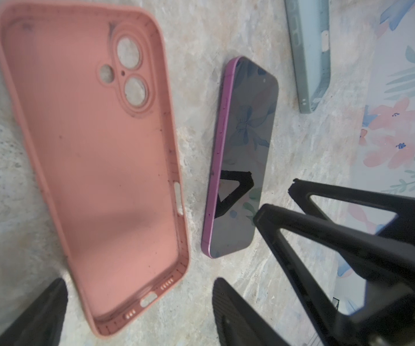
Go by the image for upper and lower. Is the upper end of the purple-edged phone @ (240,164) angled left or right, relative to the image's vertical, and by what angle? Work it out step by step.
Ends: upper (257,54); lower (224,261)
Result: right by 9 degrees

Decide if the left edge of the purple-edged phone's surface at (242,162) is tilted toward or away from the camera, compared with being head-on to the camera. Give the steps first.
Normal (right, down, forward): (0.79, 0.15, -0.59)
Result: toward

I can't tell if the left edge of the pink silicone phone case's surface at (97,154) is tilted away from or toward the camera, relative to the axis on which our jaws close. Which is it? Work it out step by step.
Normal (right, down, forward): (0.79, 0.11, -0.60)
Line between the fingertips: (0.94, 0.00, 0.34)
Result: toward

